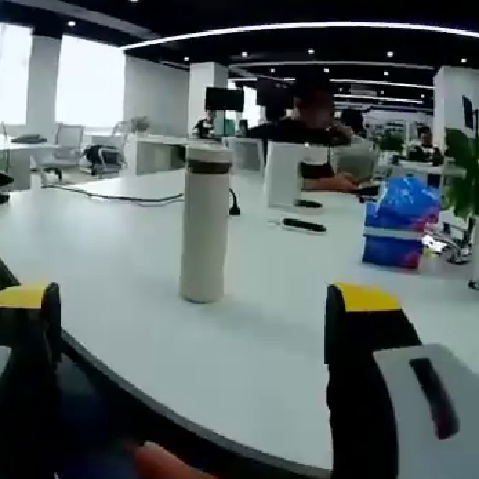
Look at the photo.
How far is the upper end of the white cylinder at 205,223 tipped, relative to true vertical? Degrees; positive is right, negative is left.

-1

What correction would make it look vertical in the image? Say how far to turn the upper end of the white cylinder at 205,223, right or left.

turn it left by 3°

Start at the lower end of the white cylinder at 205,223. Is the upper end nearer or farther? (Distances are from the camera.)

nearer

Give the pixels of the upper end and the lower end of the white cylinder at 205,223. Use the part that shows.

208,144 and 200,301

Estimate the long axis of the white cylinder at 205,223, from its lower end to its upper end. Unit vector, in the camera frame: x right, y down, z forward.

x=0.08, y=-0.91, z=-0.41

